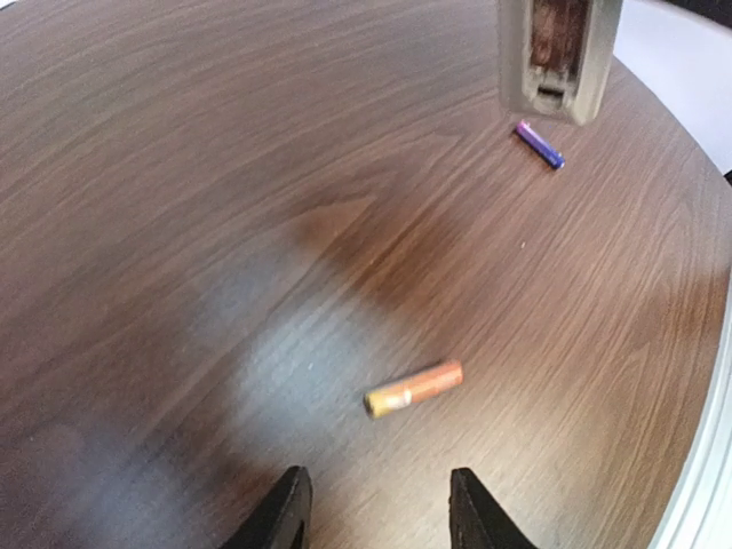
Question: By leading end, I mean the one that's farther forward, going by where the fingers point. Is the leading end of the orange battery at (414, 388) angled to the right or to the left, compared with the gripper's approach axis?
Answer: Right.

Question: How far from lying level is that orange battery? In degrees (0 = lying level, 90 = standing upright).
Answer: 2 degrees.

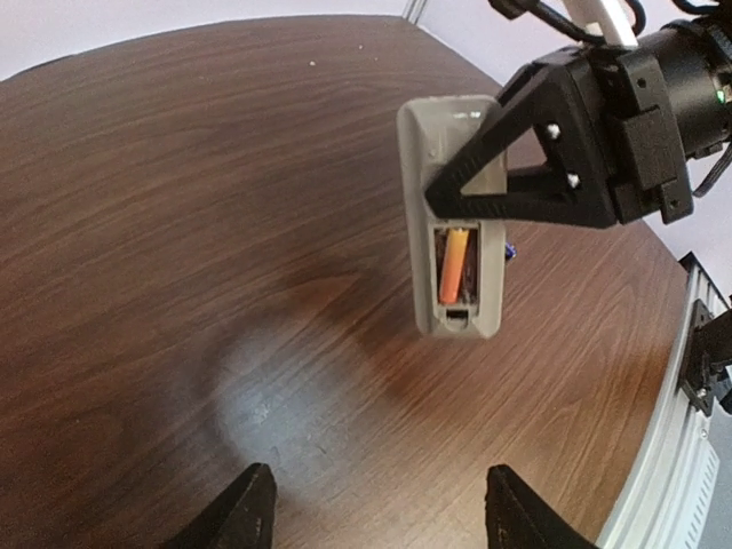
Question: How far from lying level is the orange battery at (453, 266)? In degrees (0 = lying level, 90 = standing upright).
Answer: 59 degrees.

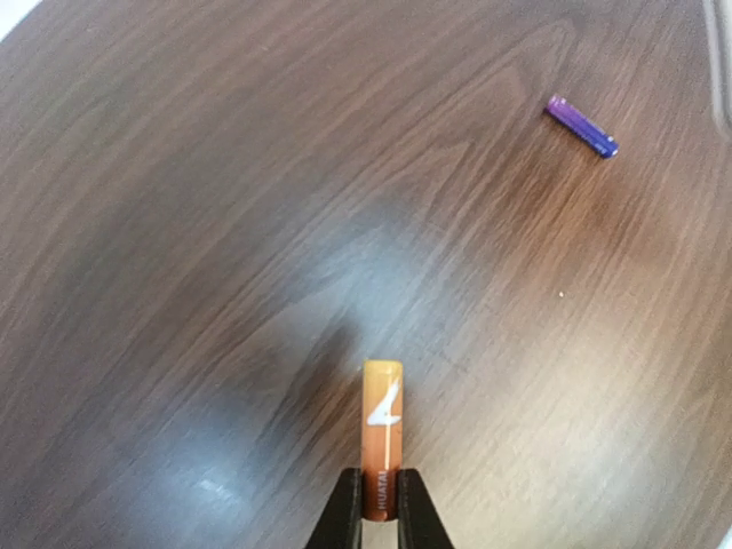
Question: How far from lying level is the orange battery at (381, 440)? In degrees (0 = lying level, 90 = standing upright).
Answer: 0 degrees.

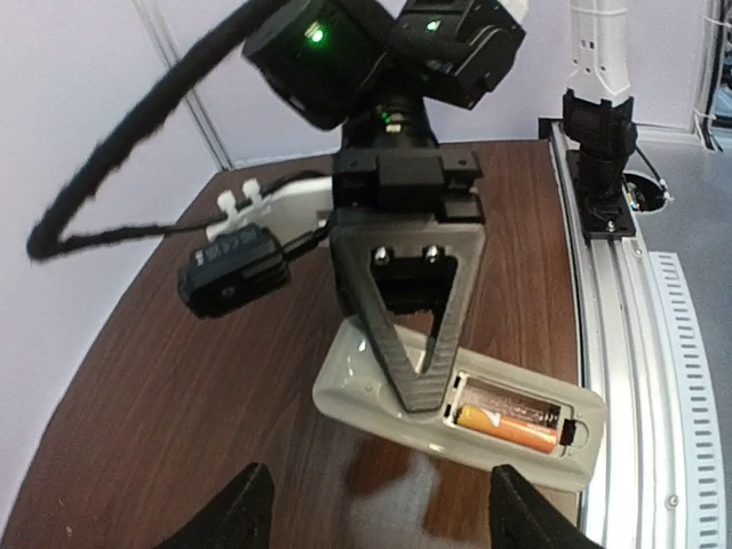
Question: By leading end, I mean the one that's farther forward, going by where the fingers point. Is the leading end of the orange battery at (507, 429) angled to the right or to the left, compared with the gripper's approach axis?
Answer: Left.

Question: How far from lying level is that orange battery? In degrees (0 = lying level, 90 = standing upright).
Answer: 14 degrees.

